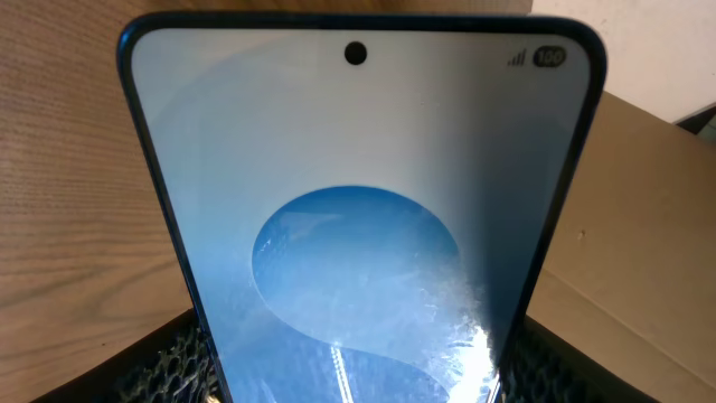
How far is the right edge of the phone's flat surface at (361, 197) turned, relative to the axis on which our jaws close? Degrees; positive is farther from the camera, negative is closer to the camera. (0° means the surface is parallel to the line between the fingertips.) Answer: -3
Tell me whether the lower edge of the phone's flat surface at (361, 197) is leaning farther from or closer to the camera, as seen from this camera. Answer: Farther.
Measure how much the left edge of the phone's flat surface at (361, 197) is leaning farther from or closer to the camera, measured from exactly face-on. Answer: 3 deg farther.
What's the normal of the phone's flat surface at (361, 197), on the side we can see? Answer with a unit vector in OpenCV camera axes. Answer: [-0.06, 0.44, -0.90]
